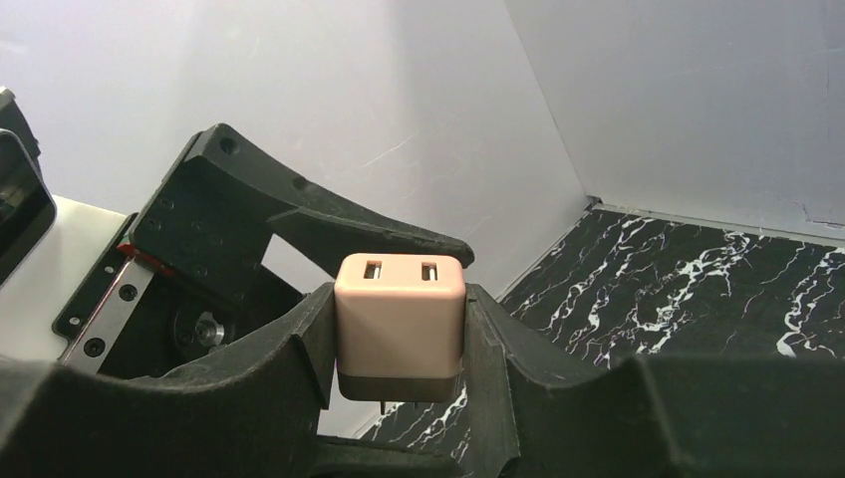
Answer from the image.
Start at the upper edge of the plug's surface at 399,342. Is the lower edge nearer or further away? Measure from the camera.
Further away.
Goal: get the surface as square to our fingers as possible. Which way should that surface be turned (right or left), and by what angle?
Turn it right by 4°.
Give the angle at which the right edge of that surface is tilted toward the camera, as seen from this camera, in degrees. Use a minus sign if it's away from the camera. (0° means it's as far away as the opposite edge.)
6
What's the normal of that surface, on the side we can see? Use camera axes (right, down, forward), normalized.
[-0.04, 0.33, -0.94]
